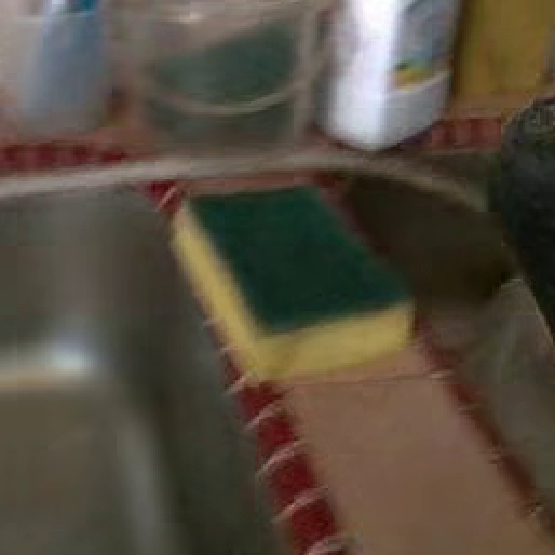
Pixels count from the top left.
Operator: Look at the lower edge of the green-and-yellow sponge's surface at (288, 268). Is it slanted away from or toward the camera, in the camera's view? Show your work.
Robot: Normal (right, down, forward): x=0.10, y=-0.75, z=-0.66
Result: Toward.
